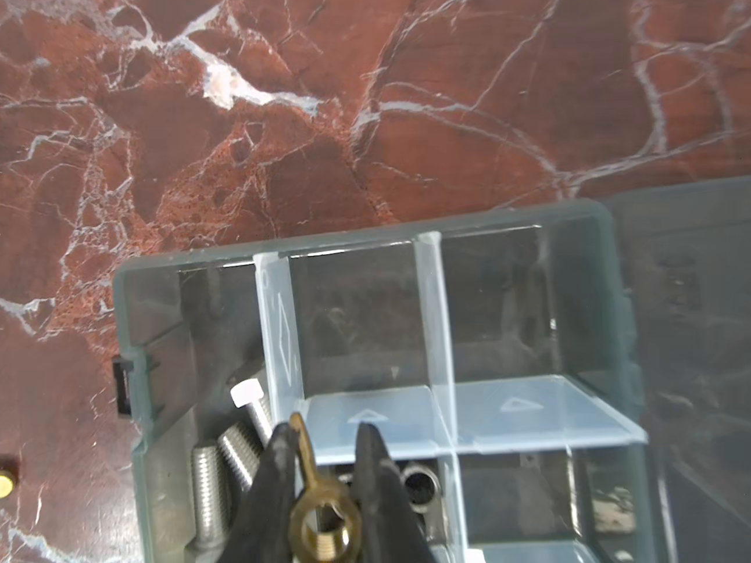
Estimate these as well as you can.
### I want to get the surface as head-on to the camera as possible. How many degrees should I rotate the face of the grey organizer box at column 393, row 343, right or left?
turn it left by 4°

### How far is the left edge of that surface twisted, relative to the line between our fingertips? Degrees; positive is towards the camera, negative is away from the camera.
-6

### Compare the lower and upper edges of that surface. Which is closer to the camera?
upper

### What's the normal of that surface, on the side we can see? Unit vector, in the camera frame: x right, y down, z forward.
(0.02, 0.13, -0.99)

